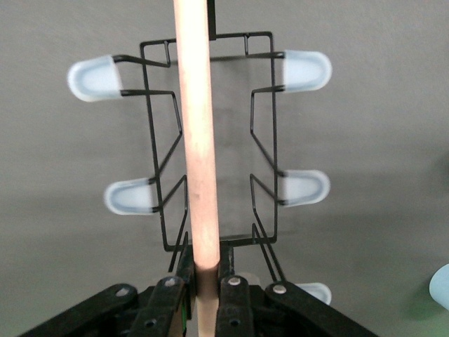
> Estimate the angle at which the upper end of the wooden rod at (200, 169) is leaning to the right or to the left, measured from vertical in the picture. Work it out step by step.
Ends: upper (190, 0); lower (211, 335)
Result: Left by 4°.
